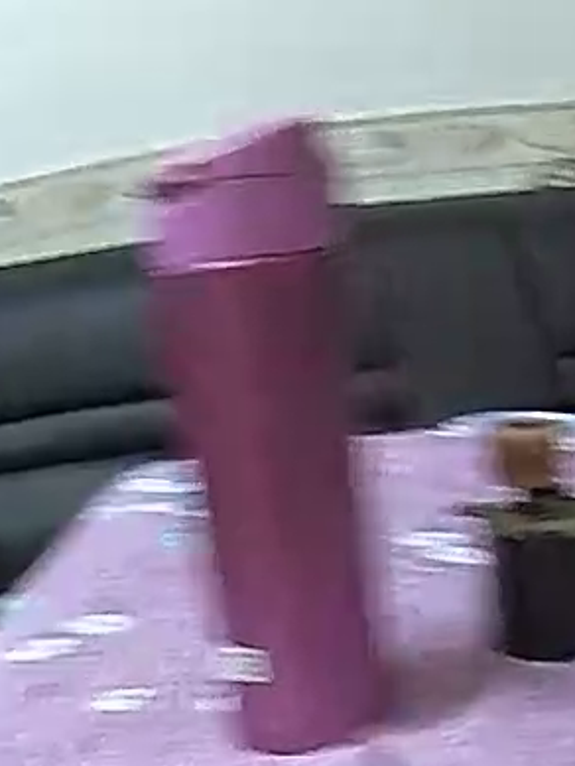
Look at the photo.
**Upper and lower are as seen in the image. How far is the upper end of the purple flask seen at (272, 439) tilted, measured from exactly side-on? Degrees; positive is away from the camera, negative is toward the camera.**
-6

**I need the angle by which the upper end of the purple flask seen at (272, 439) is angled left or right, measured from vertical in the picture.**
9 deg left.

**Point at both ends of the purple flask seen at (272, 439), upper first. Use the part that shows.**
(221, 130) and (321, 752)

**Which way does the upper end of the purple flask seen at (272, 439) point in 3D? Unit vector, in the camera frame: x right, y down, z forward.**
x=-0.15, y=-0.99, z=-0.05

